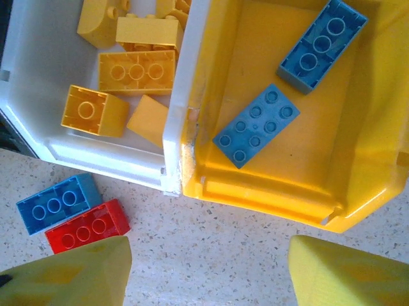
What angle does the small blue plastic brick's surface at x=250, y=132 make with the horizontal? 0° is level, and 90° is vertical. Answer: 2 degrees
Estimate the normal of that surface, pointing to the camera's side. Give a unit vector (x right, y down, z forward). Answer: x=-0.13, y=0.00, z=-0.99
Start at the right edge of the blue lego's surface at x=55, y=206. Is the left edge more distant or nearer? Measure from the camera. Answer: more distant
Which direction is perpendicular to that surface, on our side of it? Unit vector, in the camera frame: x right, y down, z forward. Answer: x=-0.13, y=-0.06, z=-0.99
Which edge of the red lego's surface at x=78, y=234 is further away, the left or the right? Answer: the left edge
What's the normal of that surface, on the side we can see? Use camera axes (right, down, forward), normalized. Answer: x=-0.09, y=-0.03, z=-1.00
